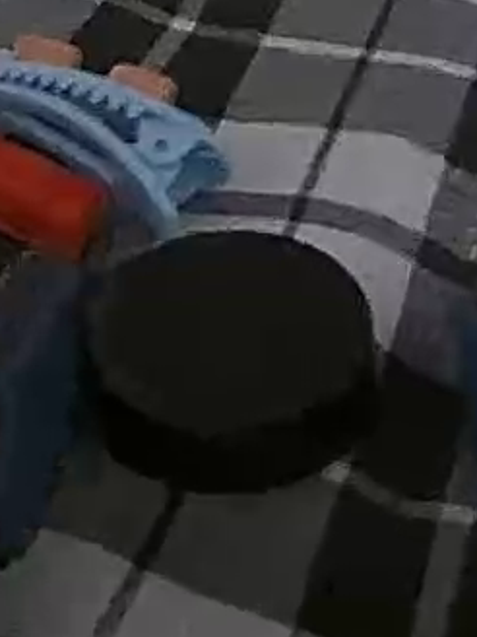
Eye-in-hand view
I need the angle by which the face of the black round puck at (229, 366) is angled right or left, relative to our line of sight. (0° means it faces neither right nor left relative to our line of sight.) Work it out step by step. Normal (right, down, forward): x=-0.01, y=-0.22, z=-0.98
Result: Left by 1°
